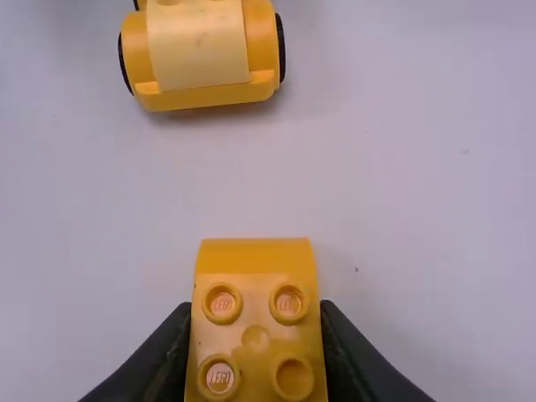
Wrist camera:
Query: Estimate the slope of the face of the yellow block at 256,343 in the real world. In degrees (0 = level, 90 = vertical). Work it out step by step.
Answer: Normal (right, down, forward): (0.00, -0.38, -0.93)
Up: (-0.01, -0.46, -0.89)
Result: 6°
